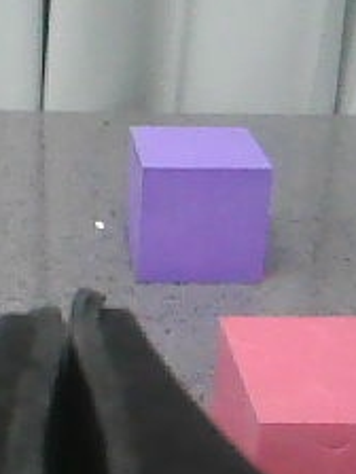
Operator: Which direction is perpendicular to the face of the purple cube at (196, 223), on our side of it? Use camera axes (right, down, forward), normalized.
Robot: [0.15, 0.45, -0.88]
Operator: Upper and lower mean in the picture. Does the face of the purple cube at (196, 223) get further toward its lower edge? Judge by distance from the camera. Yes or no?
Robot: Yes
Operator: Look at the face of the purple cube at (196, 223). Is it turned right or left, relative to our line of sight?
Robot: Right
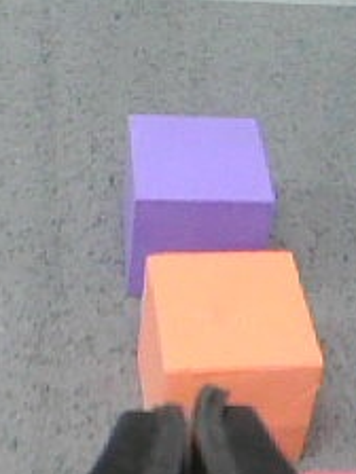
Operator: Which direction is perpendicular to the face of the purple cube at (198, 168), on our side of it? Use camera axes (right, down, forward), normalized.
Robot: [0.08, -0.72, -0.69]
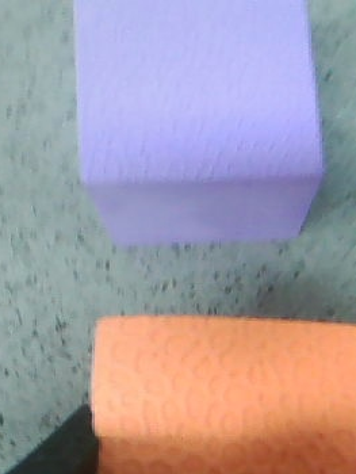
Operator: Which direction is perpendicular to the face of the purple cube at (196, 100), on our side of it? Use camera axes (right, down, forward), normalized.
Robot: [-0.08, -0.29, -0.95]
